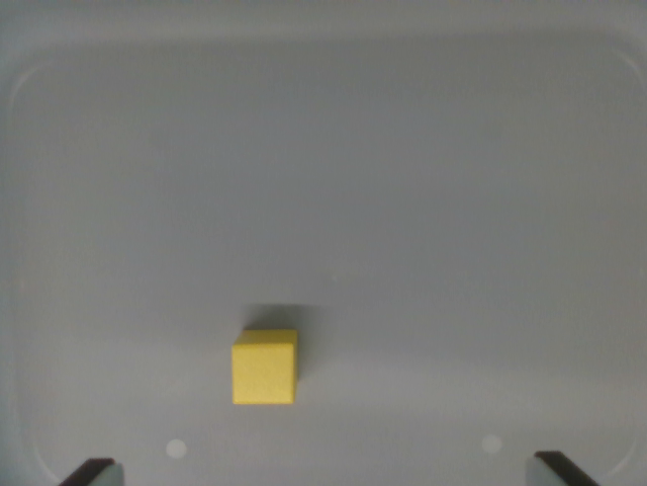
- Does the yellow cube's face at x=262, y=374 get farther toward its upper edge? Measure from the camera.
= no
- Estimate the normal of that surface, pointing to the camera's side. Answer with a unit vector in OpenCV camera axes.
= (0.00, 0.07, -1.00)
